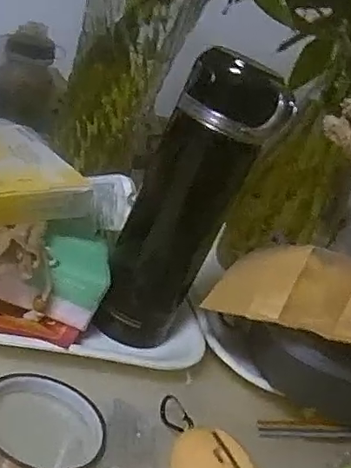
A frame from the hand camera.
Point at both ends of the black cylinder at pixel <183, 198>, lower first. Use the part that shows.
<115, 340> and <249, 60>
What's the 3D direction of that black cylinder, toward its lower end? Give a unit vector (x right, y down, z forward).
[-0.40, 0.82, 0.40]
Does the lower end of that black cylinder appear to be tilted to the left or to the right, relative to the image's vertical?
To the left
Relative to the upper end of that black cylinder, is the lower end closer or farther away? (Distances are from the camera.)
Farther away
